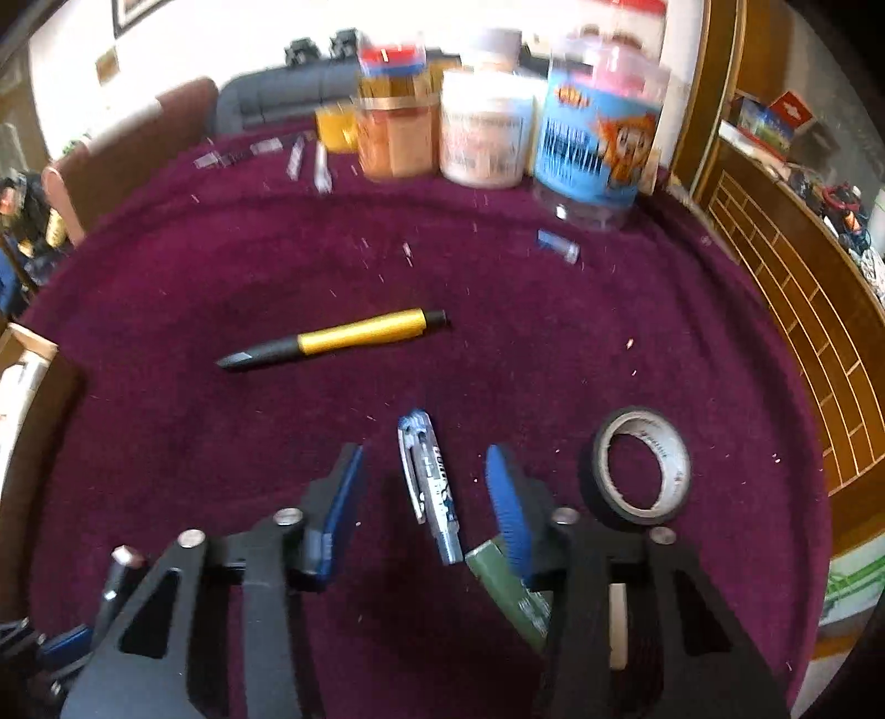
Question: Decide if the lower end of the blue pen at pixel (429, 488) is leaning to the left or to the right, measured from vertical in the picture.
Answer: to the right

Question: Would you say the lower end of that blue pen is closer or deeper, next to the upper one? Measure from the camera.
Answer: closer

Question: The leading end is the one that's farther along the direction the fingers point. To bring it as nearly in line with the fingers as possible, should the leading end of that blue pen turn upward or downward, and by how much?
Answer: turn it 45 degrees downward

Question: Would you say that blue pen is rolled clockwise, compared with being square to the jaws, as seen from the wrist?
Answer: no

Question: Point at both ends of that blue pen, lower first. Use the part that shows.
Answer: (453, 565) and (407, 411)

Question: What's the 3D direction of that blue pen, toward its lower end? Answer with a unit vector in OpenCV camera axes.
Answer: (0.30, 0.83, -0.47)

